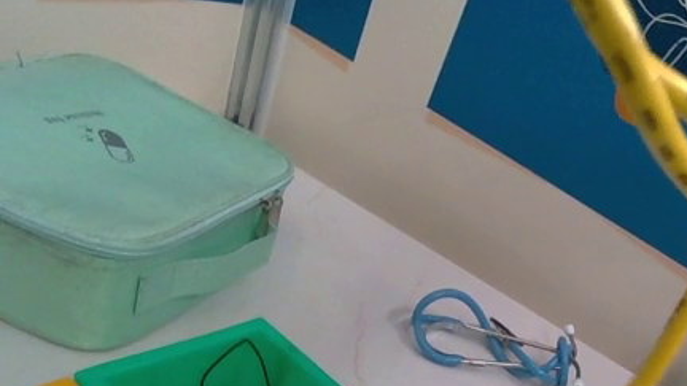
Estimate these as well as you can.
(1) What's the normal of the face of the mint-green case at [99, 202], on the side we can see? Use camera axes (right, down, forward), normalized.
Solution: (0.33, -0.84, -0.42)
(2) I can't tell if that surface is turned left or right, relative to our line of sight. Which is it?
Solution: right
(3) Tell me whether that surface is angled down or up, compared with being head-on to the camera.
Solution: up
